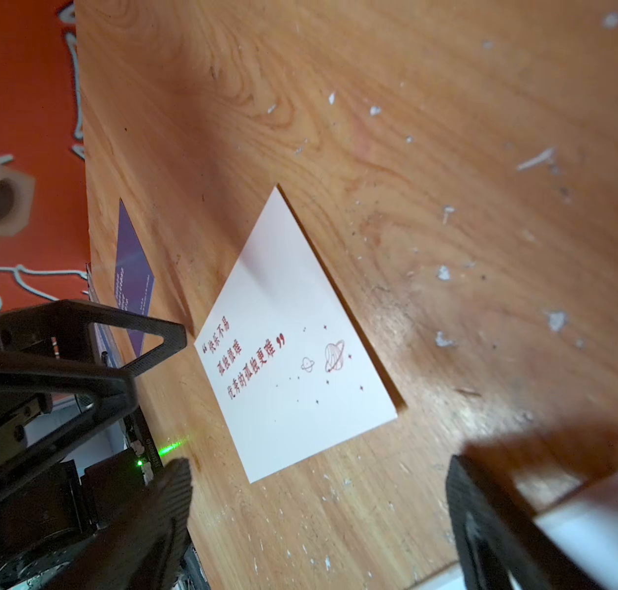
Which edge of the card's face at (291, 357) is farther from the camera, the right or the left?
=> the left edge
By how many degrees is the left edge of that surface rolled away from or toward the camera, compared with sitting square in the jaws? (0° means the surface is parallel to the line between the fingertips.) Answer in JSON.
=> {"direction": "away", "degrees": 46}
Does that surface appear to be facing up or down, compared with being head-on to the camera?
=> down
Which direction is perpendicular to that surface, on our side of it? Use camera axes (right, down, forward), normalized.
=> [-0.75, 0.18, -0.64]
